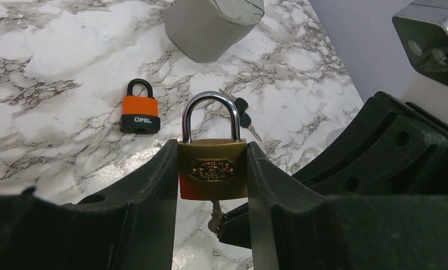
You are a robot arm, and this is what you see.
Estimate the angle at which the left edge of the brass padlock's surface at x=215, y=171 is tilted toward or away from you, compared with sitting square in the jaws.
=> 2° toward me.
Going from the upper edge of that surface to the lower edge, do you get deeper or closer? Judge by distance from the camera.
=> Deeper.
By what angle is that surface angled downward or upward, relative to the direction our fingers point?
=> 40° upward.
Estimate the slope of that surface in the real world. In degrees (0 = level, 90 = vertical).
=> 42°.
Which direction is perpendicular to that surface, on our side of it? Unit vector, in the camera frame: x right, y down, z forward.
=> [0.02, 0.24, -0.97]
